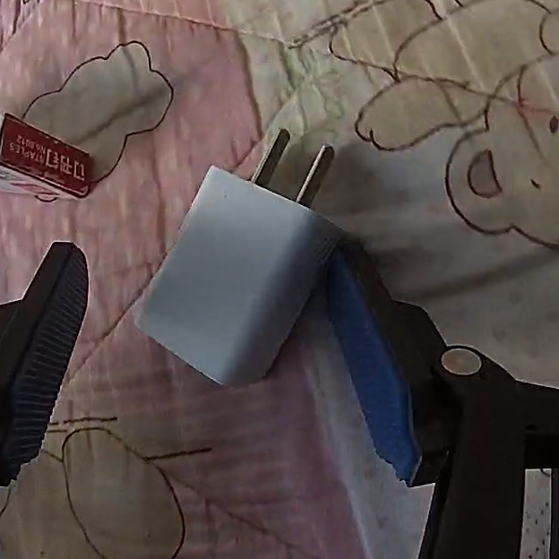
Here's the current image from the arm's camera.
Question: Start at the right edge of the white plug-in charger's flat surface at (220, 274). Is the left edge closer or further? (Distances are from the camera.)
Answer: Further.

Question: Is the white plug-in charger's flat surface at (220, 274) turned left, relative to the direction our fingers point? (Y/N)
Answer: Y

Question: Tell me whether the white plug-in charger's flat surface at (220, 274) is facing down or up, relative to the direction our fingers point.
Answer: Up.

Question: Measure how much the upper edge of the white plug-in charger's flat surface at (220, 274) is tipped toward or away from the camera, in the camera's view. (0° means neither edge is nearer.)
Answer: 2° away from the camera.

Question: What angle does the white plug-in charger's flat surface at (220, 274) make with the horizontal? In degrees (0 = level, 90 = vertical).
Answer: 4°.

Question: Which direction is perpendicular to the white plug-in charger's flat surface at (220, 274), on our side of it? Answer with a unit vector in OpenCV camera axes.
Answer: [-0.36, -0.02, -0.93]

